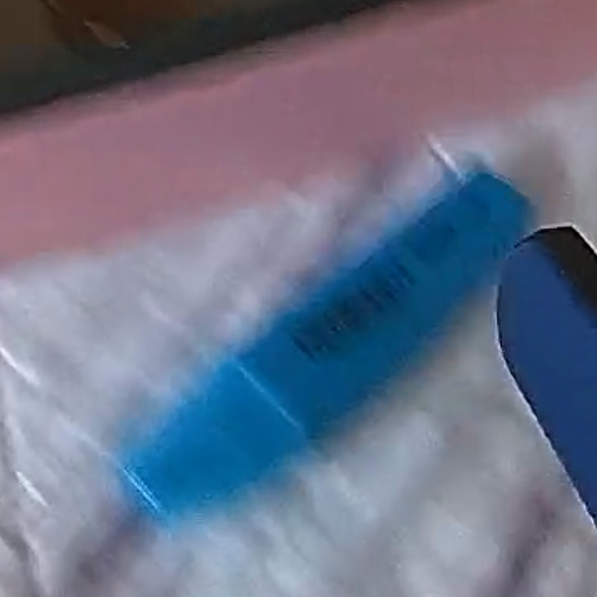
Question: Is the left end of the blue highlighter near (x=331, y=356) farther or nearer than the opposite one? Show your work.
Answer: Ends: left (x=135, y=511); right (x=514, y=186)
Axis, right to left (right, down, forward): (-0.71, 0.58, -0.40)
Result: Nearer.

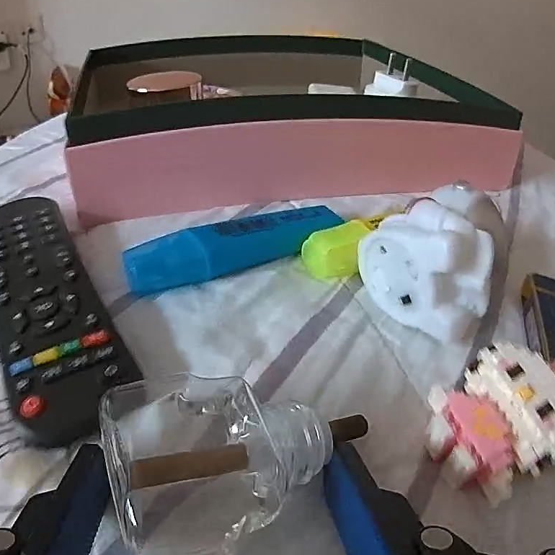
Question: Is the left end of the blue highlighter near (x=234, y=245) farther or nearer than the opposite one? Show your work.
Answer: Ends: left (x=127, y=279); right (x=342, y=215)
Axis, right to left (right, down, forward): (-0.82, 0.28, -0.49)
Result: Nearer.

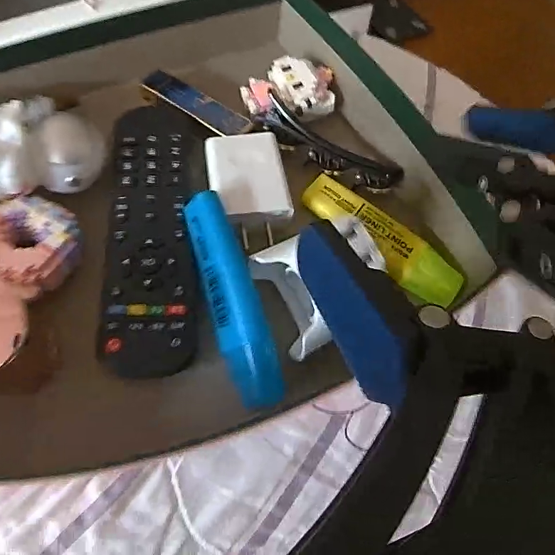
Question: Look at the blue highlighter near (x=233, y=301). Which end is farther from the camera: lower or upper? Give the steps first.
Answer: Ends: lower (x=262, y=410); upper (x=200, y=191)
Axis, upper to lower (right, down, forward): (0.33, 0.92, -0.22)
Result: Upper.

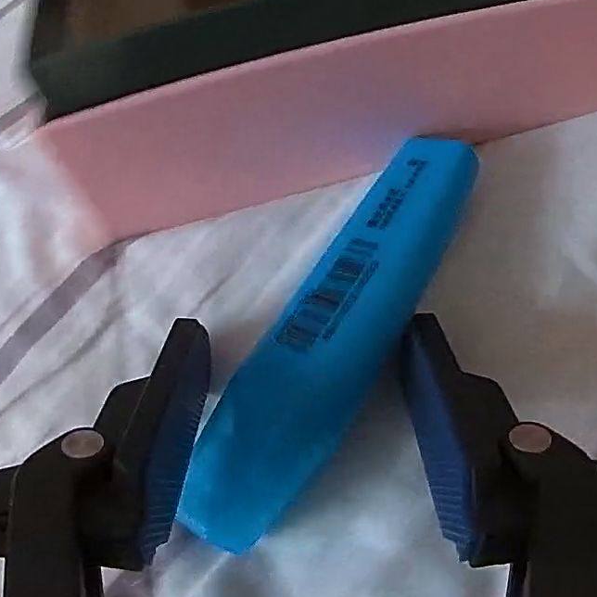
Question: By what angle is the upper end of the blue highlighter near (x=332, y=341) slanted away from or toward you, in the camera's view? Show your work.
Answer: Ends: upper (x=452, y=136); lower (x=200, y=537)
Axis, lower to upper (right, down, forward): (0.53, -0.80, 0.29)
Result: 18 degrees away.

